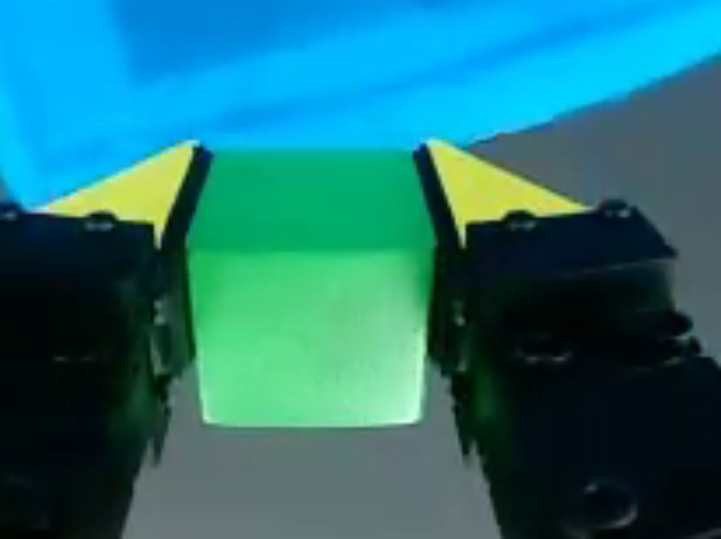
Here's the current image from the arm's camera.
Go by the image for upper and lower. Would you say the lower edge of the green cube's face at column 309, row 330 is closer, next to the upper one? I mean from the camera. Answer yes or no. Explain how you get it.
Normal (right, down, forward): x=0.05, y=0.58, z=-0.81
Result: No.
